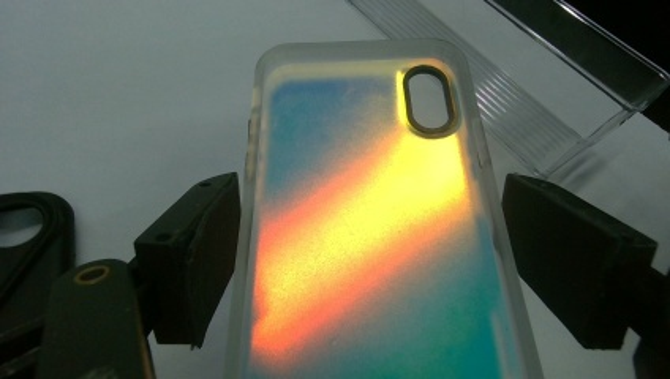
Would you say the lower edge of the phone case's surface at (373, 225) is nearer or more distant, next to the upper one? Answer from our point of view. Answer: Nearer
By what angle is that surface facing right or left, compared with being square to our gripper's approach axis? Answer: 5 degrees left
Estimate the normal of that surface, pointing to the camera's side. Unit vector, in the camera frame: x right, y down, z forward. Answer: x=-0.07, y=-0.34, z=-0.94
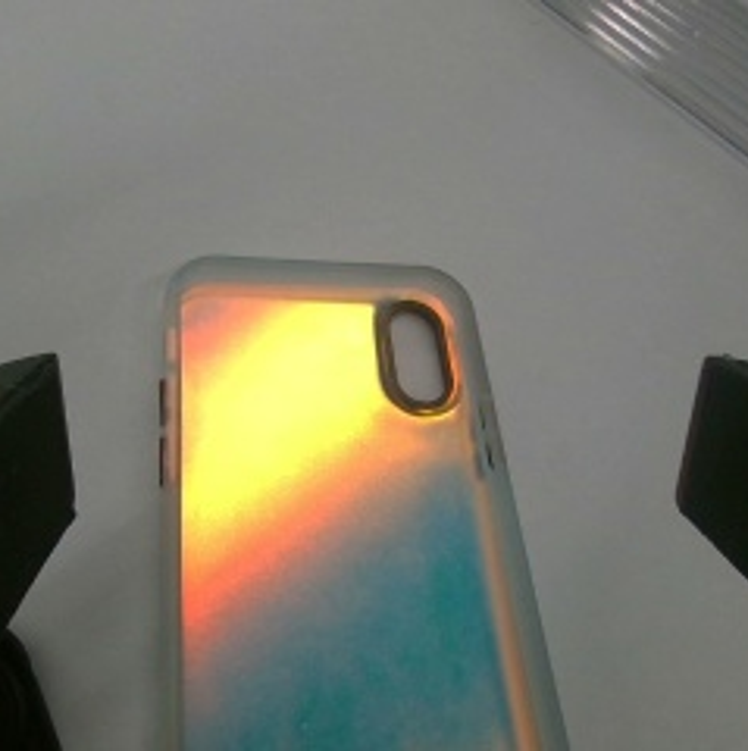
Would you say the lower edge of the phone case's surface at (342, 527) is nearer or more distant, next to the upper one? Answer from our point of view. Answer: Nearer
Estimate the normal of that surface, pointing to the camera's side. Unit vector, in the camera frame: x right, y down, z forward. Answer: x=0.29, y=-0.46, z=-0.84
